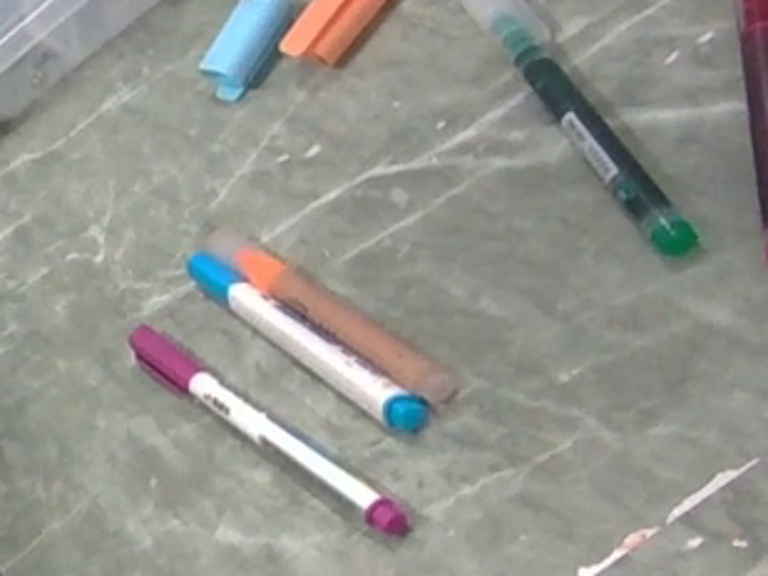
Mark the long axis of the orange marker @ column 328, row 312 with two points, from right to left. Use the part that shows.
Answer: column 454, row 396 and column 211, row 234
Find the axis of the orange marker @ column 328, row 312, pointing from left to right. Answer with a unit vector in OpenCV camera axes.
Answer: (0.64, 0.44, -0.63)
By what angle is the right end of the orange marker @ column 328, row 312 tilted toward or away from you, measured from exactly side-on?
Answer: Toward by 41°.
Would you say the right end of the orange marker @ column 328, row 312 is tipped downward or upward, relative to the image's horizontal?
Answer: Down.
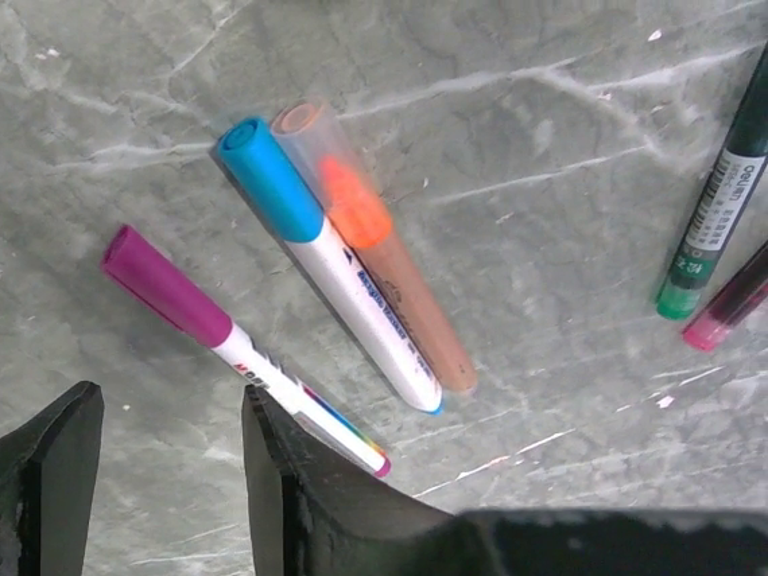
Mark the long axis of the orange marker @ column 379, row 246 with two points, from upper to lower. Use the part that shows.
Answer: column 291, row 106 and column 468, row 391
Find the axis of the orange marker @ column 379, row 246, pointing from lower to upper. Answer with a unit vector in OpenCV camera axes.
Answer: (-0.37, -0.59, -0.72)
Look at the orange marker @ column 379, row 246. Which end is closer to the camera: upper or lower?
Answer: Upper.
